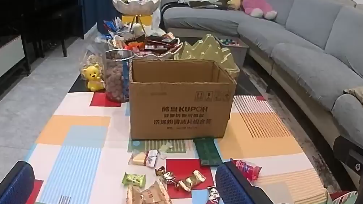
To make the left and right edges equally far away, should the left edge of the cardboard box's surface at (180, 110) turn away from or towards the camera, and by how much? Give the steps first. Normal (right, down, forward): (0.16, 0.55, -0.82)
Result: Turn it 11° away from the camera.
